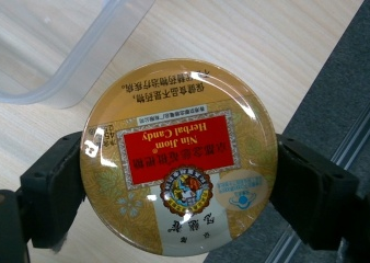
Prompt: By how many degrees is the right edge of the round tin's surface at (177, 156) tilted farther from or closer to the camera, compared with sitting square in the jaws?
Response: farther by 2 deg

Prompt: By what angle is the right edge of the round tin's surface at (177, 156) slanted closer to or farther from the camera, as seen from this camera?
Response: farther by 8 deg

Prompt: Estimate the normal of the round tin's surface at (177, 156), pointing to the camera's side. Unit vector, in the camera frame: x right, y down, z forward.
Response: (0.16, 0.03, -0.99)

